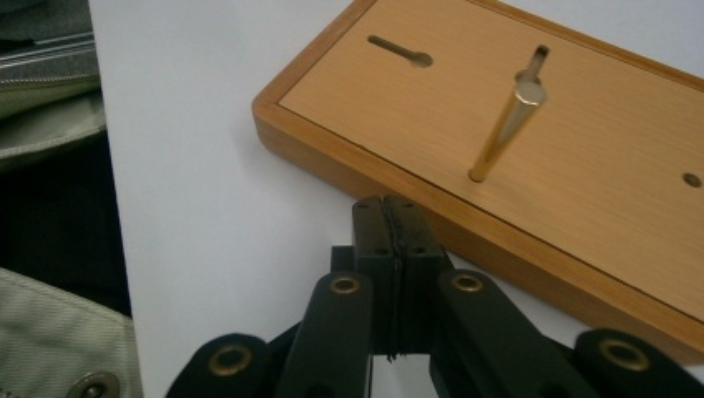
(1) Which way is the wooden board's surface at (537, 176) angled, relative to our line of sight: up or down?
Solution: Up.
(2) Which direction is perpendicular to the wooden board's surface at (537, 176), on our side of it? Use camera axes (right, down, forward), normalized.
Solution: (0.03, -0.46, -0.89)
